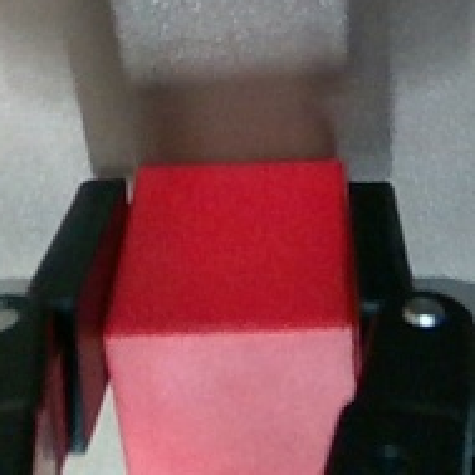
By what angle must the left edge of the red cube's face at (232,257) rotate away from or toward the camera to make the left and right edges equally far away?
turn it toward the camera by 8°
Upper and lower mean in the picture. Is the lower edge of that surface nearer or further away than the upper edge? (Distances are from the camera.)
nearer
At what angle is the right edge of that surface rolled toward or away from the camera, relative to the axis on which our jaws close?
toward by 3°
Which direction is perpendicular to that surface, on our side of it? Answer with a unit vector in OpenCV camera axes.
[-0.09, -0.77, -0.64]
